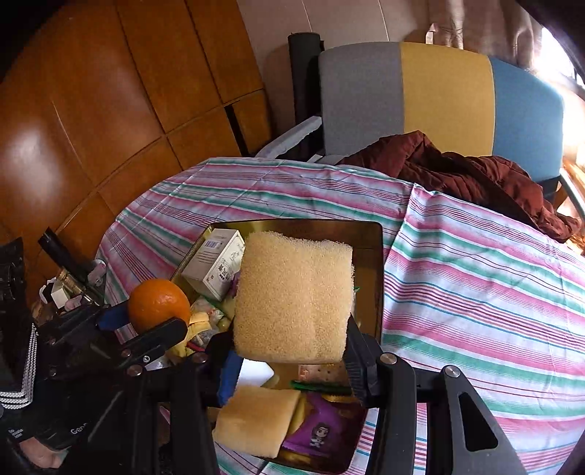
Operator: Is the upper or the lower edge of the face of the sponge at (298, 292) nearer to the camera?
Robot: the lower edge
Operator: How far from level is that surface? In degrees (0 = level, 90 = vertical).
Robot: 23°
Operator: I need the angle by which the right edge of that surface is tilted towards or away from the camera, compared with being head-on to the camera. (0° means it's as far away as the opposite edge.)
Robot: 13° away from the camera
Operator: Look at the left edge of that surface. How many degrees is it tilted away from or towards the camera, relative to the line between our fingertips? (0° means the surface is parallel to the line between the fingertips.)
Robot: 9° towards the camera
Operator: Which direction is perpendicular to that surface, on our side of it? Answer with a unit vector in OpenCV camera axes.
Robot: (0.17, -0.67, -0.72)
